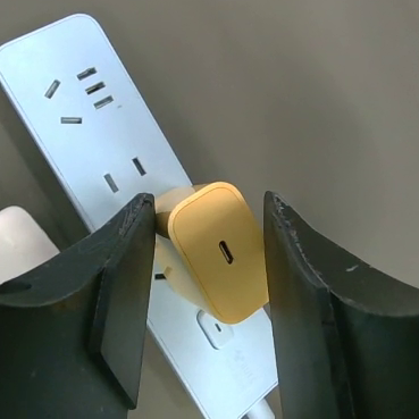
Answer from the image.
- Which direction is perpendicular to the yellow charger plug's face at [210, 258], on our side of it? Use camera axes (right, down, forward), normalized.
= [0.34, 0.03, -0.94]
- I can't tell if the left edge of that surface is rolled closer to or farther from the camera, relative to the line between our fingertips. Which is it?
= closer
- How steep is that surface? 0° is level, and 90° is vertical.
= 2°
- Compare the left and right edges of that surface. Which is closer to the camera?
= left
